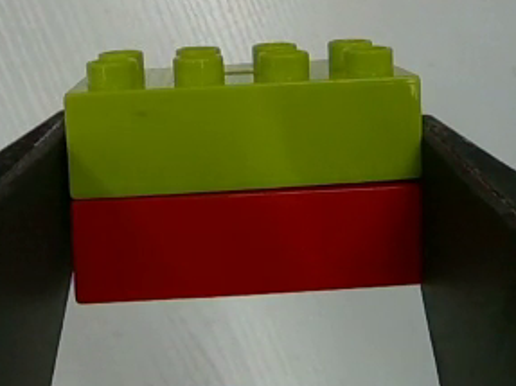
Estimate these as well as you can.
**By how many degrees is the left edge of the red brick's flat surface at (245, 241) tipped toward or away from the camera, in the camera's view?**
3 deg toward

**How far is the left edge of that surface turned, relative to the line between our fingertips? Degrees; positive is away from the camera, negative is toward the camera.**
-4

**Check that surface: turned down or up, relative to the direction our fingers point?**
Up

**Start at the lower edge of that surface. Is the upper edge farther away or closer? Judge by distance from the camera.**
Closer

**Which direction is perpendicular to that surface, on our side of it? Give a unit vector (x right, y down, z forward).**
[0.07, 0.34, -0.94]

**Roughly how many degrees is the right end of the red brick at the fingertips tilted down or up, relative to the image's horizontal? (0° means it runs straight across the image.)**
5 deg up

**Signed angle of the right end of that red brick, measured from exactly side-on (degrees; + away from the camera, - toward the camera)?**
2

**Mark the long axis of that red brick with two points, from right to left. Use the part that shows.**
(425, 230) and (73, 259)

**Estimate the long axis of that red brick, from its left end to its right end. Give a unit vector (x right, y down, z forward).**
[1.00, -0.08, 0.04]

